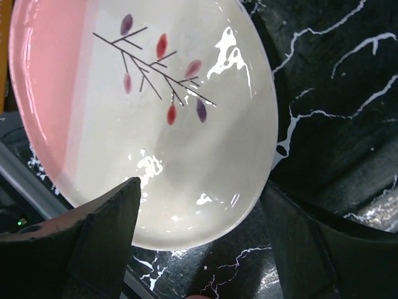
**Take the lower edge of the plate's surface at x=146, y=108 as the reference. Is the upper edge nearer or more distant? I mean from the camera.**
nearer

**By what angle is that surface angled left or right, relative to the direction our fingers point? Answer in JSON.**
{"direction": "left", "degrees": 26}

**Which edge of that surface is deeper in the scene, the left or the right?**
left

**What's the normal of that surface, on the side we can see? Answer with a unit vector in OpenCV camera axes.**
x=-0.40, y=0.32, z=-0.86

